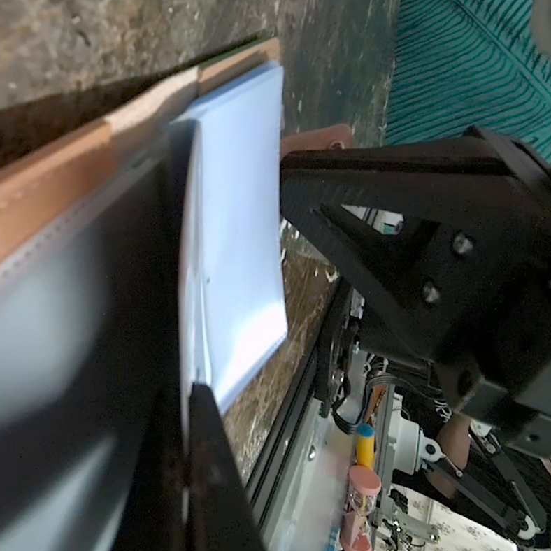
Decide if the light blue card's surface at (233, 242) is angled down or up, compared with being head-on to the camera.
Down

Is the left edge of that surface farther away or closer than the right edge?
Closer

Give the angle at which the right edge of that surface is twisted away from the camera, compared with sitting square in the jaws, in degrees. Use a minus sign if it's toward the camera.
56

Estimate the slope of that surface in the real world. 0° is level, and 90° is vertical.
5°

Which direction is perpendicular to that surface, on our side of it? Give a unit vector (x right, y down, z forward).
(0.92, 0.22, -0.33)

